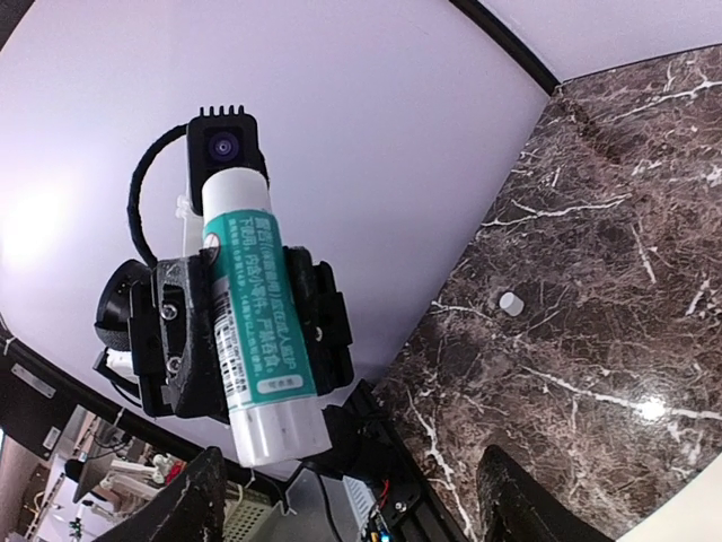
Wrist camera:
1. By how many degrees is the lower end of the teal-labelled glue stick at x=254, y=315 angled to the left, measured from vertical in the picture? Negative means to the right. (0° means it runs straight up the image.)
-10
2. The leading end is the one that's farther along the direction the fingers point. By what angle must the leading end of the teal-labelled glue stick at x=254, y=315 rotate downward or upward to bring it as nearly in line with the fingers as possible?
Turn it down by 44°
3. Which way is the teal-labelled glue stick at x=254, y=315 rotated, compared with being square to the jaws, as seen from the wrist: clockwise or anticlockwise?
Anticlockwise
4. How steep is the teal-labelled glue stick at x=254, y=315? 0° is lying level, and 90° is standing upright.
34°
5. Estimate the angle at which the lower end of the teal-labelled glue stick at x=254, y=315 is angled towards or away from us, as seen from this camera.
Towards by 19°
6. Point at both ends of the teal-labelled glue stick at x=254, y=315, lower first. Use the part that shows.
x=285, y=461 and x=233, y=168
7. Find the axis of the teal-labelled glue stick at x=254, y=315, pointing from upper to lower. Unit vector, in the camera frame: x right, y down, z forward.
x=0.25, y=0.91, z=-0.33
